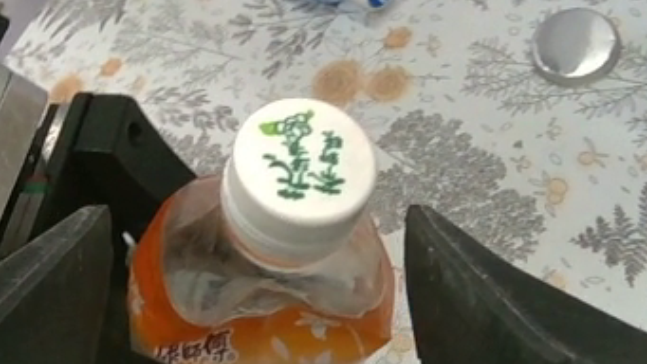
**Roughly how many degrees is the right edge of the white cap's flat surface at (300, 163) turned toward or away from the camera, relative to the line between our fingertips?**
away from the camera by 5 deg

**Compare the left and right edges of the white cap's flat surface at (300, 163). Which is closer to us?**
the left edge

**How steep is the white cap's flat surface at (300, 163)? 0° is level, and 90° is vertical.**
32 deg

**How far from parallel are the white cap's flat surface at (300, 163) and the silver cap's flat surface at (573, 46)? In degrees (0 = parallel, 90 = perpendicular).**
39 deg

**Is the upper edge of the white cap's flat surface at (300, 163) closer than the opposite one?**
nope

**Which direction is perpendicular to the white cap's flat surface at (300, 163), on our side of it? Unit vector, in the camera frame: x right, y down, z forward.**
x=0.16, y=-0.44, z=-0.89

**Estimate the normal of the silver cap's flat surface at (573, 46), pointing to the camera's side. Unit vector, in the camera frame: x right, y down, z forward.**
x=-0.50, y=-0.37, z=-0.78

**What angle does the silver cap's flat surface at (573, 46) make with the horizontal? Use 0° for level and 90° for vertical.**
7 deg

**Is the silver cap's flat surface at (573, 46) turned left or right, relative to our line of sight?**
left

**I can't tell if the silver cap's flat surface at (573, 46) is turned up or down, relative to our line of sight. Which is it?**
up

